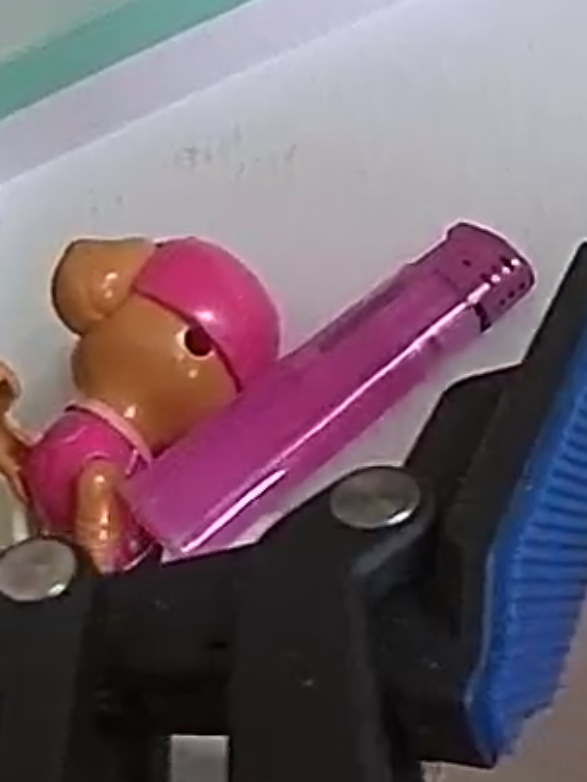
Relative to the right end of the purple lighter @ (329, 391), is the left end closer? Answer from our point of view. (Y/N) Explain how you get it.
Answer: Ends: left (152, 540); right (509, 240)
Axis, right to left (right, down, forward): (-0.75, 0.62, -0.24)
Result: Y
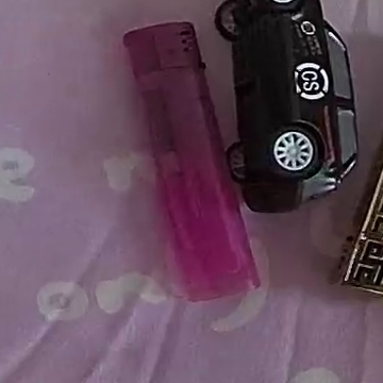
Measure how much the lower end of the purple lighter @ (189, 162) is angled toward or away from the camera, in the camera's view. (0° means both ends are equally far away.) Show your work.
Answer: Ends: lower (219, 297); upper (163, 23)
Axis, upper to lower (right, down, forward): (0.18, 0.98, 0.00)
Result: 3° toward the camera
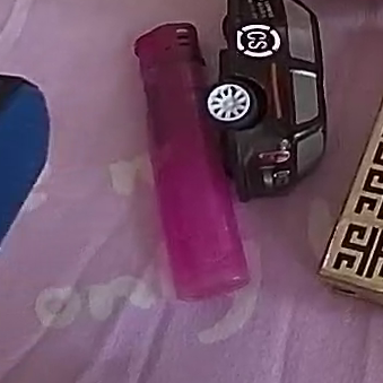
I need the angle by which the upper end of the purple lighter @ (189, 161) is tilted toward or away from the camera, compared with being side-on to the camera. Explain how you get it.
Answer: Ends: upper (167, 23); lower (216, 298)
Axis, lower to upper (right, down, forward): (-0.15, -0.91, 0.38)
Result: 26° away from the camera
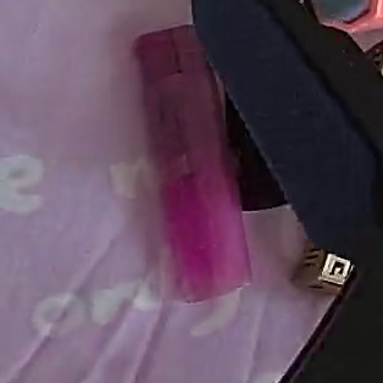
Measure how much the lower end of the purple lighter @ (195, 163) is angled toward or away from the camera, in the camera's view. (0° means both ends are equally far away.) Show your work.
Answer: Ends: lower (217, 298); upper (168, 27)
Axis, upper to lower (right, down, forward): (0.21, 0.98, 0.03)
Result: 0°
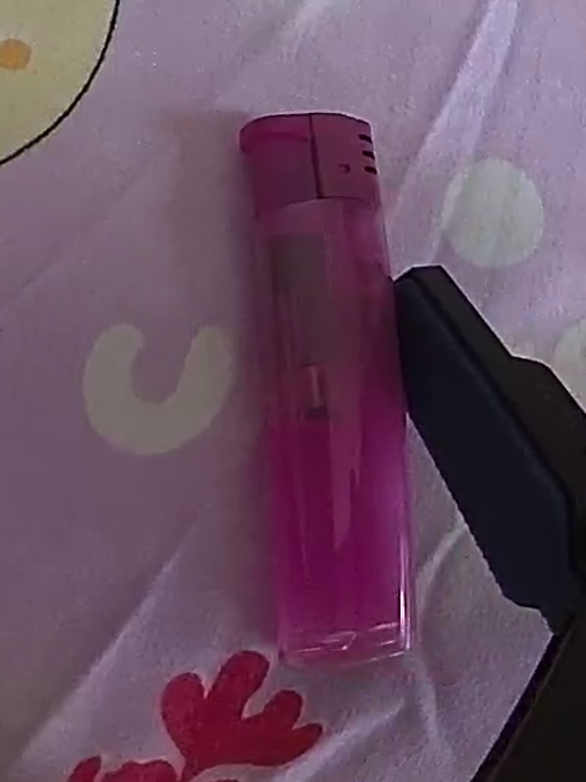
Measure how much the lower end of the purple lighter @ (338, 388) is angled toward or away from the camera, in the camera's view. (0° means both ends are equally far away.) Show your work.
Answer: Ends: lower (346, 663); upper (310, 110)
Axis, upper to lower (right, down, forward): (0.08, 1.00, -0.03)
Result: 2° toward the camera
